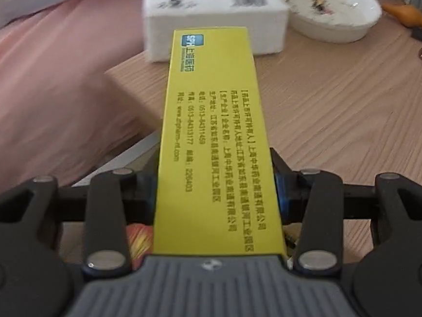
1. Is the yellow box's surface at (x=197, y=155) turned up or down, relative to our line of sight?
up
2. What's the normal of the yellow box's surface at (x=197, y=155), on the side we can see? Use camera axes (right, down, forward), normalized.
(-0.05, -0.59, -0.80)
